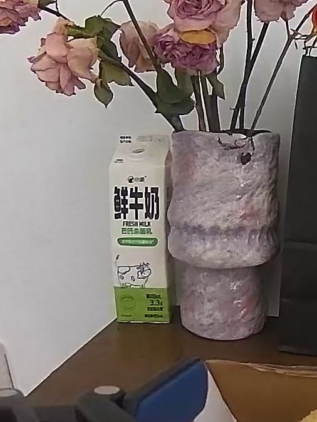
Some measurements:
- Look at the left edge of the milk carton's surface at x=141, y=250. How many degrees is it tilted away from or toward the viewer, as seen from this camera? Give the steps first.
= Normal (right, down, forward): (-0.21, 0.17, -0.96)
Result: 14° away from the viewer.
